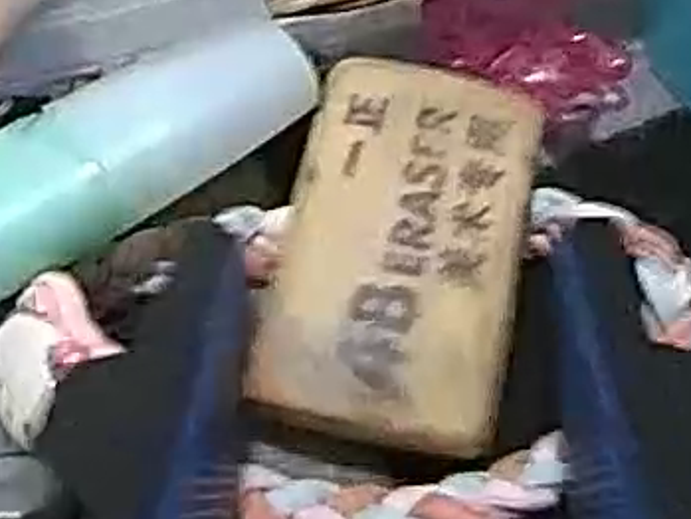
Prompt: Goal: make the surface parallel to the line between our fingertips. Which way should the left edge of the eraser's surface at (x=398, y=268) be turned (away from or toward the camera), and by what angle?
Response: Turn it 3 degrees away from the camera

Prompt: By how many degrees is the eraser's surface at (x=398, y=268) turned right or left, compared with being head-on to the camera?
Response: 4 degrees right

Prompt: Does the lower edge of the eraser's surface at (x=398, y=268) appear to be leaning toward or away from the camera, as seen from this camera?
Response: Toward

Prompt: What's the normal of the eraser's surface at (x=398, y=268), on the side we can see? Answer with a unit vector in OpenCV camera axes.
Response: x=0.03, y=-0.37, z=-0.93

